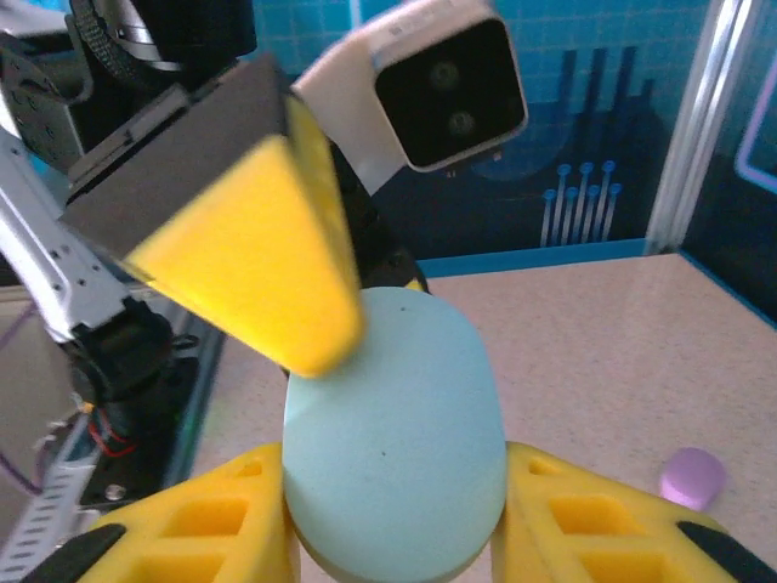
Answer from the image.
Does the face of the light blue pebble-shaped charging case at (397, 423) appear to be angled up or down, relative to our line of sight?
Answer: Up.
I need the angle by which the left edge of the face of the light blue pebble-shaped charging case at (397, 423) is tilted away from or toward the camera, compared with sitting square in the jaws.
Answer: 3° toward the camera.
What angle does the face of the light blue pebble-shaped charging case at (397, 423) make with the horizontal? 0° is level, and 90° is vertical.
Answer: 21°.
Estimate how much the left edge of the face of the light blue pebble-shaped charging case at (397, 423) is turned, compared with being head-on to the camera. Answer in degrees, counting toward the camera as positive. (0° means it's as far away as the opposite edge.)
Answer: 3
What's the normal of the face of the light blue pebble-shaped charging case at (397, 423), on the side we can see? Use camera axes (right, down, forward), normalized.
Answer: (0.04, -0.60, -0.80)
